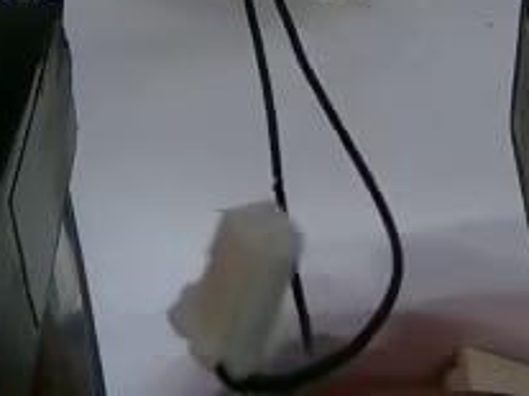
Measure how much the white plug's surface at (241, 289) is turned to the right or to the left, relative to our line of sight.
3 deg to the right
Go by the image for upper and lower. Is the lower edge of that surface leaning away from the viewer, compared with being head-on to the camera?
yes
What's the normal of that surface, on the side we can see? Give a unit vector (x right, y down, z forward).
x=0.05, y=0.80, z=-0.60
